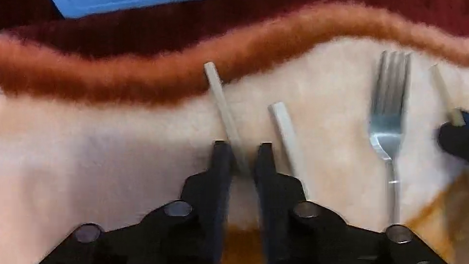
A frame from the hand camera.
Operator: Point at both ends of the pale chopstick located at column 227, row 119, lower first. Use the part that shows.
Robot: column 247, row 175 and column 208, row 62
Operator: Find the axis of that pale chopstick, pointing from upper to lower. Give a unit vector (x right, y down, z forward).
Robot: [0.33, 0.94, -0.03]
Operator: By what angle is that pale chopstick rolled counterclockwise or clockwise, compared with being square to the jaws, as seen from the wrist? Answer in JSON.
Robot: {"direction": "CCW", "degrees": 22}
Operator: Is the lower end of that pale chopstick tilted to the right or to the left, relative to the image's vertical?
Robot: Right.
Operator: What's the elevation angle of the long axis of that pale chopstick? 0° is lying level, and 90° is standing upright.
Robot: 0°.
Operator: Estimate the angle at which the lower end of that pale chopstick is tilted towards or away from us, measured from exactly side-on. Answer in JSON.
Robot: {"direction": "towards", "degrees": 5}
